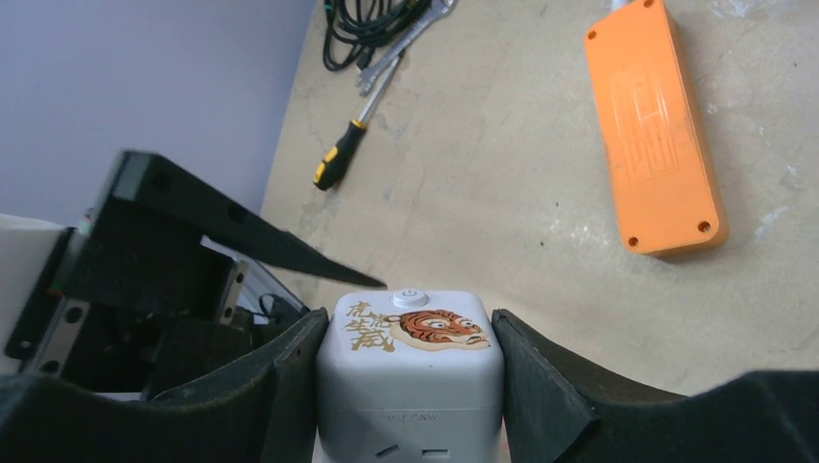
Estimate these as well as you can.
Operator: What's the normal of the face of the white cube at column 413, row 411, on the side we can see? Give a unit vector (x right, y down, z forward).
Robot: (-0.02, 0.19, -0.98)
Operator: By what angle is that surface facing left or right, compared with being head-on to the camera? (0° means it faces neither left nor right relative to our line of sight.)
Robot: 0 deg
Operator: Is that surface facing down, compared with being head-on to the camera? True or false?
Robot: true
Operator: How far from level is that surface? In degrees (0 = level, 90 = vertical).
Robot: 51 deg
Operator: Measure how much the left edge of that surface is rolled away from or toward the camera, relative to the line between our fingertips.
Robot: 0 deg
